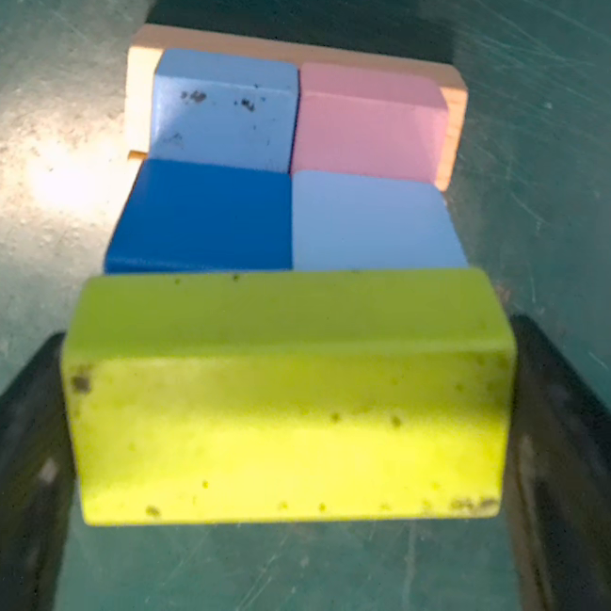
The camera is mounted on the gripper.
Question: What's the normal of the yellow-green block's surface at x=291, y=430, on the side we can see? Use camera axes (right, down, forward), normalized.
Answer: x=0.08, y=0.64, z=-0.77

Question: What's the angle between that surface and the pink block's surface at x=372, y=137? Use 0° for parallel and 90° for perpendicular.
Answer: 8°

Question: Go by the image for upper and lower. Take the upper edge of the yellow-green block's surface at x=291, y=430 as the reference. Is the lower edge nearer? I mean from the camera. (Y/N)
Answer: N

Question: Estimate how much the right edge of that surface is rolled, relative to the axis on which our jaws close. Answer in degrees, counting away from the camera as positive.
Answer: 1

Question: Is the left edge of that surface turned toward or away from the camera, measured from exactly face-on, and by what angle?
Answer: Toward the camera by 5°

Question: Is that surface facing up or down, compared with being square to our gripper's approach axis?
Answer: Up

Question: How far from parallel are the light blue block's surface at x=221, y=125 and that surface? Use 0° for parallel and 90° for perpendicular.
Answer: 3°

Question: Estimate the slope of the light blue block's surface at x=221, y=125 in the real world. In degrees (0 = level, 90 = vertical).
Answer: 3°

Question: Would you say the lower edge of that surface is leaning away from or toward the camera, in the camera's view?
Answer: Away from the camera

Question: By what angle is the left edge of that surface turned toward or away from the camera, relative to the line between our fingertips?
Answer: Away from the camera by 2°

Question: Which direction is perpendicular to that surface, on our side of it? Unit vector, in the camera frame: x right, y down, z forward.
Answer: x=0.03, y=0.62, z=-0.78

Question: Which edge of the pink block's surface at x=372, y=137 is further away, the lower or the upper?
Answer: The lower edge

